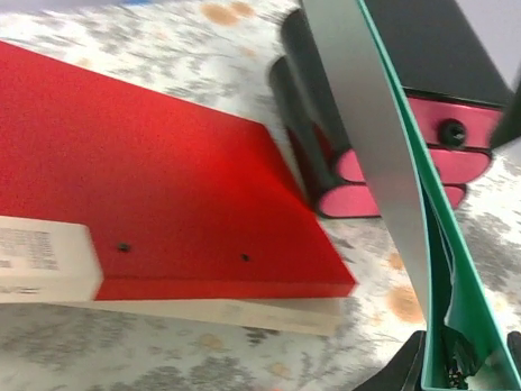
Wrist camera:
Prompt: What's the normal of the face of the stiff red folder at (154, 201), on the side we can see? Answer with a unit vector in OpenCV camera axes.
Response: (0.49, -0.72, -0.50)

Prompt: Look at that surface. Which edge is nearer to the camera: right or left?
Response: The left edge

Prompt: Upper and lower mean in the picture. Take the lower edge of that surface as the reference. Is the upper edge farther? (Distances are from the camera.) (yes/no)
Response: Yes

